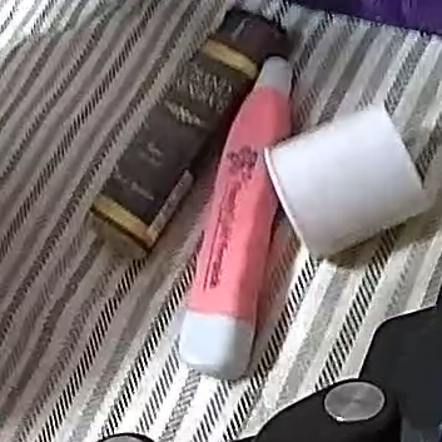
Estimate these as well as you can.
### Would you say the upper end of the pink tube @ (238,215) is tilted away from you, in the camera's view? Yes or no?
Yes

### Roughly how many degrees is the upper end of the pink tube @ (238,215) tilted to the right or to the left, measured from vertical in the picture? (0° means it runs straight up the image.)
11° right

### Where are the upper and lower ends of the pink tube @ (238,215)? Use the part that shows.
(274,57) and (211,375)

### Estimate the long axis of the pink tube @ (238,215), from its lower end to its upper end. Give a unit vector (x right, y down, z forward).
(0.21, -0.91, 0.37)

